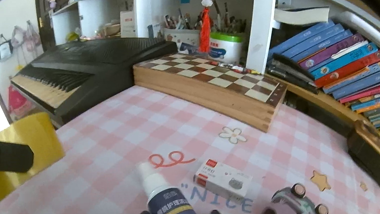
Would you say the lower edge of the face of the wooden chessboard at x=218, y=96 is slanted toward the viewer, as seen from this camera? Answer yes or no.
no
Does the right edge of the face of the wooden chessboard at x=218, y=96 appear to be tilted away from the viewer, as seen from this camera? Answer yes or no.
no
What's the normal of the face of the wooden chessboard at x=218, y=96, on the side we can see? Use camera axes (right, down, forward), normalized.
(-0.54, 0.32, -0.78)
